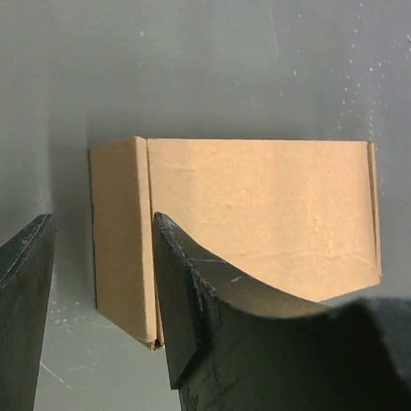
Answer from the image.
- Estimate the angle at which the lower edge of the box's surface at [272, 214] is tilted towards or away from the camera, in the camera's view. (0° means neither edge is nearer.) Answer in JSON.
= {"direction": "towards", "degrees": 1}
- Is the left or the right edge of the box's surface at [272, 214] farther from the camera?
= the right edge
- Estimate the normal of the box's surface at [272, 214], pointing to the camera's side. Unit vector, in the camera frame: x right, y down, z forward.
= x=0.66, y=-0.02, z=-0.75
